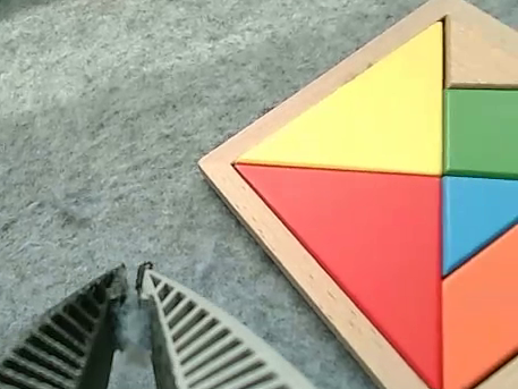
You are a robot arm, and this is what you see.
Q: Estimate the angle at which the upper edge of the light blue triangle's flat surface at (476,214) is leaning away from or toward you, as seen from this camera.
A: away by 26 degrees
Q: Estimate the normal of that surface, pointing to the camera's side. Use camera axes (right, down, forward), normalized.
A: [-0.09, -0.46, -0.88]
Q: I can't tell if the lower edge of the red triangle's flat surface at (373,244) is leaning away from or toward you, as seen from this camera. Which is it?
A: toward
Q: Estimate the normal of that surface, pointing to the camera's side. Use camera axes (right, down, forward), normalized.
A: [-0.10, -0.46, -0.88]
